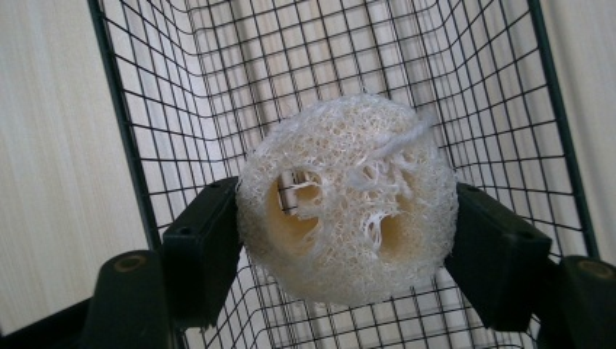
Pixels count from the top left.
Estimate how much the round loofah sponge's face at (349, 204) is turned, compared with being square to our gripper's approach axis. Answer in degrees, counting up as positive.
5
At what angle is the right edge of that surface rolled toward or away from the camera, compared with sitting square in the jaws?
2° toward
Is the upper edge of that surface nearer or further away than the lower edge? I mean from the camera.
nearer
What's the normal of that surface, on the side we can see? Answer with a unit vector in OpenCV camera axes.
x=-0.03, y=0.23, z=-0.97
